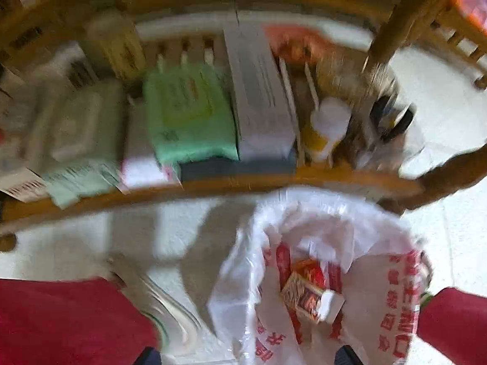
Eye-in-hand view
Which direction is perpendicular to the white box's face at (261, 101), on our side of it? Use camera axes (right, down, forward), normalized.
(0.08, -0.38, -0.92)

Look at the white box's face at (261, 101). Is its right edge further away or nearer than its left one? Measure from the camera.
Further away.

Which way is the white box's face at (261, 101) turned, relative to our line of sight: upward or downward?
Upward.

